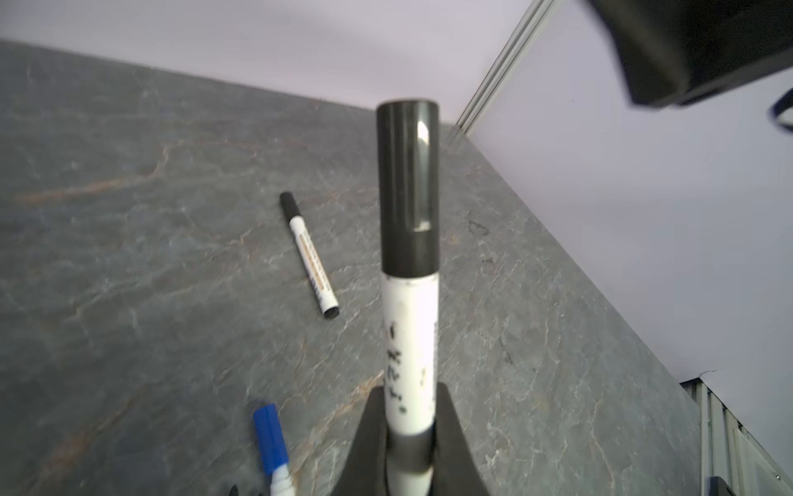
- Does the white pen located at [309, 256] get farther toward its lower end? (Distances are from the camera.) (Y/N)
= N
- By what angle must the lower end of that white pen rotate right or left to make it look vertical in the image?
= turn it left by 22 degrees
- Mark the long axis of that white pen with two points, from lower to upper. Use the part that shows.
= [334, 317] and [284, 192]
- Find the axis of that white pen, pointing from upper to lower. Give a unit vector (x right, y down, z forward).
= x=0.47, y=0.78, z=-0.42
